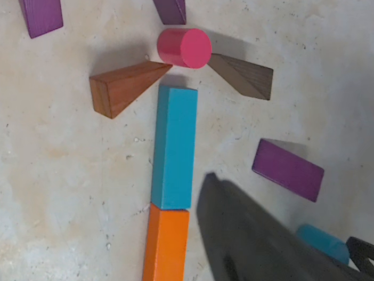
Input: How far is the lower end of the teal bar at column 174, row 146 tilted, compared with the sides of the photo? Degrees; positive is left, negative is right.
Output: 3
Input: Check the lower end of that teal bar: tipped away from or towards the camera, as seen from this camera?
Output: Away
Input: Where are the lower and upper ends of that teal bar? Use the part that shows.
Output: column 171, row 212 and column 177, row 86
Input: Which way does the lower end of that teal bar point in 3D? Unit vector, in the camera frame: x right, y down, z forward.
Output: (-0.12, 0.97, 0.20)
